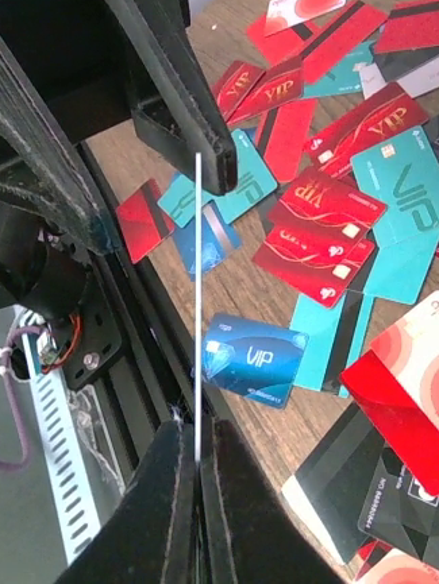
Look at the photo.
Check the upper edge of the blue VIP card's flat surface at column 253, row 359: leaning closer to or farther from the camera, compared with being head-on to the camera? Farther
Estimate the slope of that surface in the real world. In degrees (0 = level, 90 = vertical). 1°
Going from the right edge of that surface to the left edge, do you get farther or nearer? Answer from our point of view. Farther
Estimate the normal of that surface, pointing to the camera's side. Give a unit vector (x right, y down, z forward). [-0.55, -0.39, -0.74]
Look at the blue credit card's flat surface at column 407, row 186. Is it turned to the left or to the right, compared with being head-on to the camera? Left
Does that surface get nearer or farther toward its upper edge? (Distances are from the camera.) Farther
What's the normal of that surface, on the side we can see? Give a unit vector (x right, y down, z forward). [-0.53, -0.39, -0.75]
